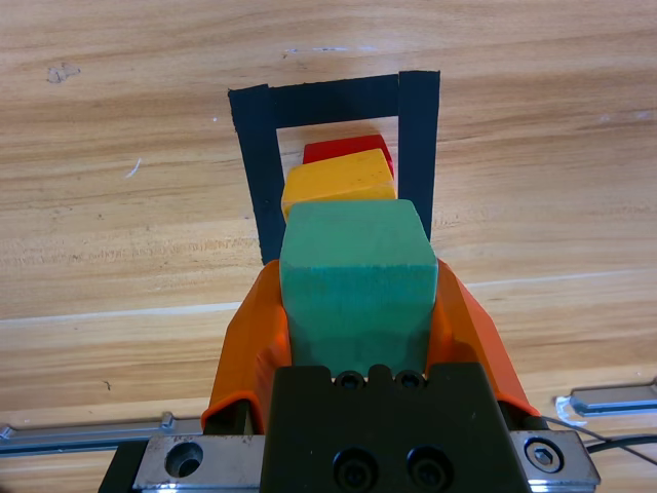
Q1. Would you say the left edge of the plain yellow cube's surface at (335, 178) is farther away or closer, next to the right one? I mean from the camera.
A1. farther away

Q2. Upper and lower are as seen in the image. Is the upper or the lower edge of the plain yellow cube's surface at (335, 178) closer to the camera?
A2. the lower edge

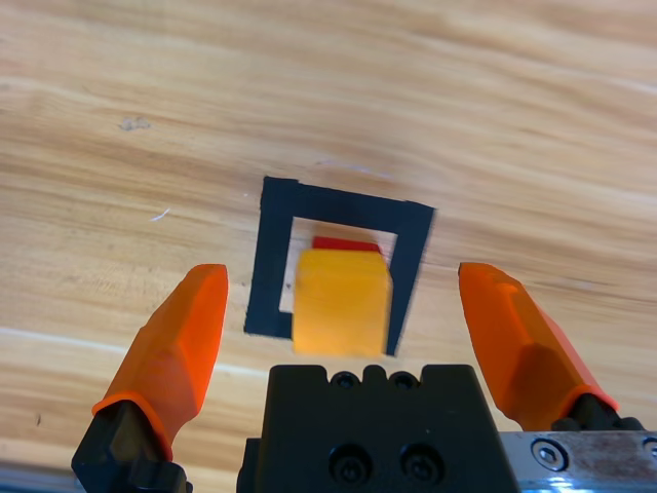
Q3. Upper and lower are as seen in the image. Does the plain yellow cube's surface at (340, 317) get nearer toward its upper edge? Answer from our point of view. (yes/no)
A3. yes

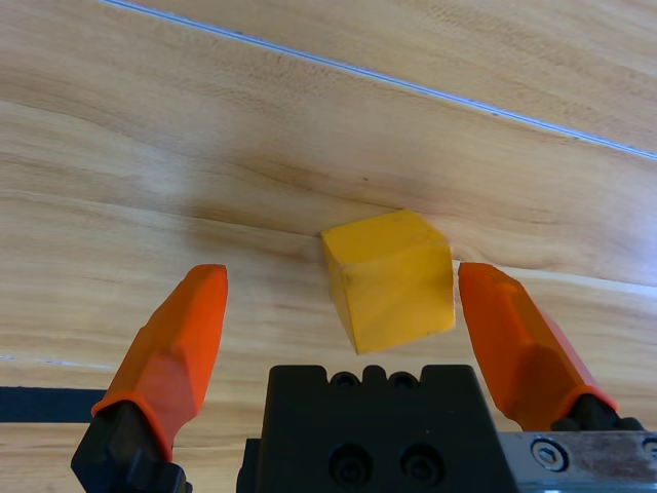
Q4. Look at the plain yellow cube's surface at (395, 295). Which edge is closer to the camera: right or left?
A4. the left edge

